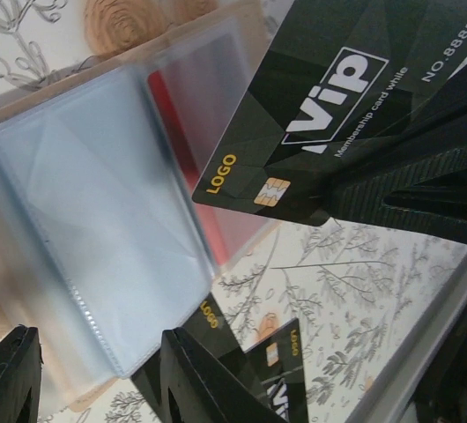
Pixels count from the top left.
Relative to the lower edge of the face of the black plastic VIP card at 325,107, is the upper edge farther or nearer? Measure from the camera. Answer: Nearer
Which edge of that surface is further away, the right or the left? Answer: Right
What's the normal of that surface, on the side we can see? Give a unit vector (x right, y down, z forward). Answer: (0.27, 0.64, -0.72)
